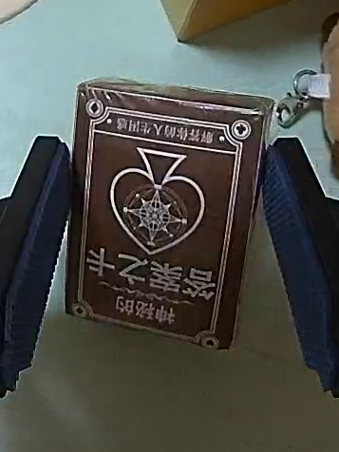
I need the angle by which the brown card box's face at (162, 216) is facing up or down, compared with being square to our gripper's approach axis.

25 degrees up

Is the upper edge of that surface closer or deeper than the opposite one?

closer

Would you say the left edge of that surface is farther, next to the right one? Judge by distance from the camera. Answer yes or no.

yes

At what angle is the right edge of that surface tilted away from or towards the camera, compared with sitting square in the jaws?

12 degrees towards

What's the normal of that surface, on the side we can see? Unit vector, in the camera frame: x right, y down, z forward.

x=-0.18, y=0.20, z=-0.96

